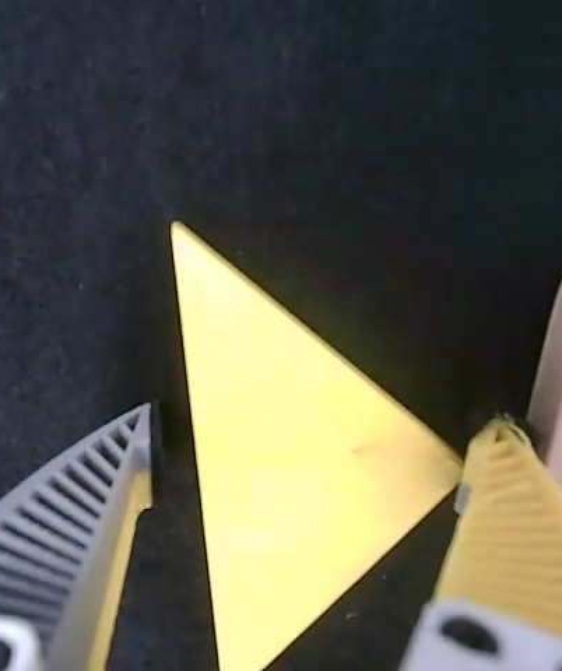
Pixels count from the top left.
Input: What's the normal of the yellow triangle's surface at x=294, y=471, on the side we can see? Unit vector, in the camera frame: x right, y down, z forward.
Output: x=0.05, y=0.27, z=-0.96
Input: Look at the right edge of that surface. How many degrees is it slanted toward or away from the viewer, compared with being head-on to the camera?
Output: 4 deg away from the viewer
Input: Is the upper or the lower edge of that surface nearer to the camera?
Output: the upper edge
